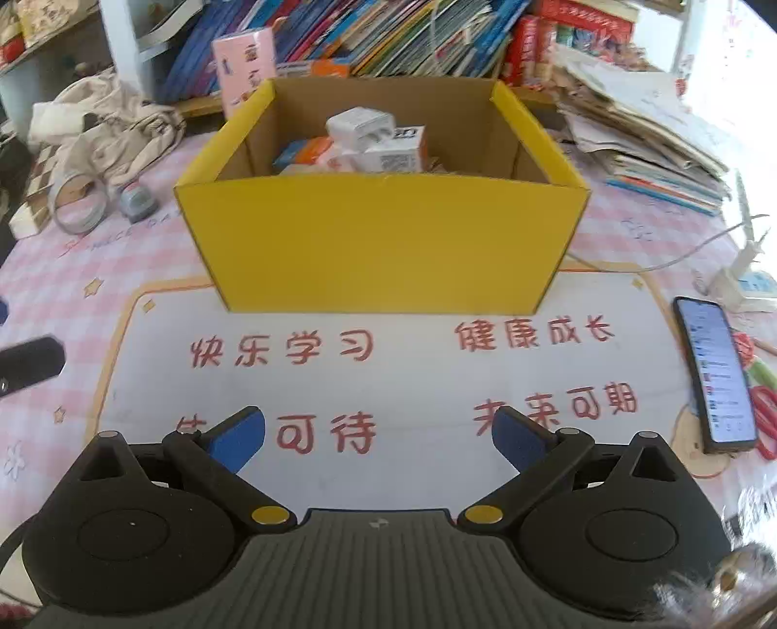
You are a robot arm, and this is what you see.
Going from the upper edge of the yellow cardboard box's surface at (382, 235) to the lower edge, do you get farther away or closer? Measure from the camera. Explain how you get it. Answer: Normal (right, down, forward): [0.00, 0.81, -0.59]
Result: farther away
